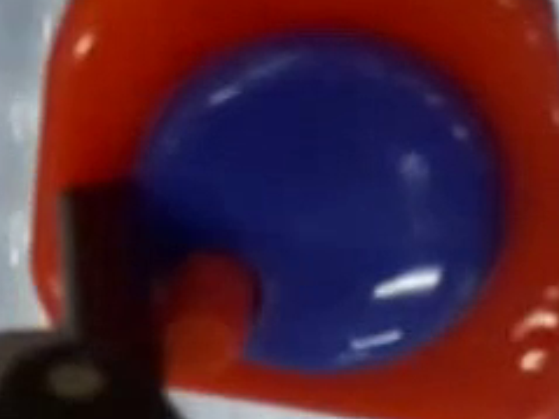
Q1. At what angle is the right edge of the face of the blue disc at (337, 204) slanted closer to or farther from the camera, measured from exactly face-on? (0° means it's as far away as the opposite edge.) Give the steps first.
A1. Normal (right, down, forward): [0.06, 0.32, -0.95]
Result: 5° farther

